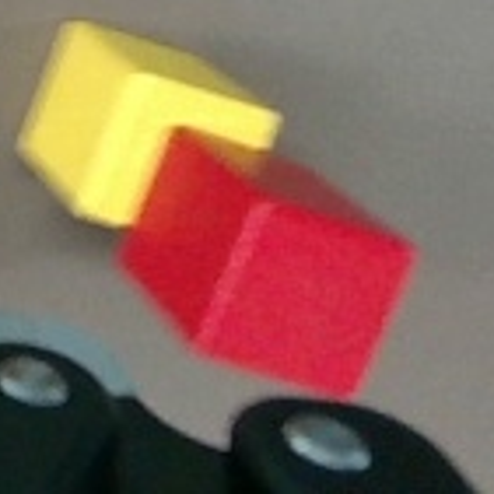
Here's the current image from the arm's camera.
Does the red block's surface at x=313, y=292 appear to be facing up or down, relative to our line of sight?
Down
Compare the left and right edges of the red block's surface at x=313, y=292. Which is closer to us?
Left
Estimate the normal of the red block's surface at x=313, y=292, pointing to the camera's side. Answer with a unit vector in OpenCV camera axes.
[0.44, 0.45, -0.78]
